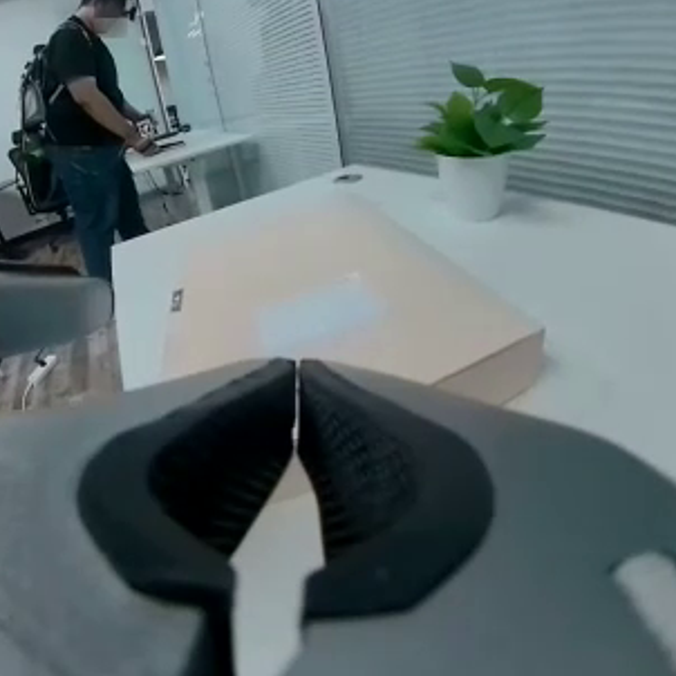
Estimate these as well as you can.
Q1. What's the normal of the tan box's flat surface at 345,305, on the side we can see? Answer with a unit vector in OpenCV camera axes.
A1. x=-0.13, y=-0.72, z=-0.69

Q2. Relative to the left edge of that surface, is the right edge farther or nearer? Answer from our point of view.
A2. Nearer

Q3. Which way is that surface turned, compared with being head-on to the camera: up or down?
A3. Up

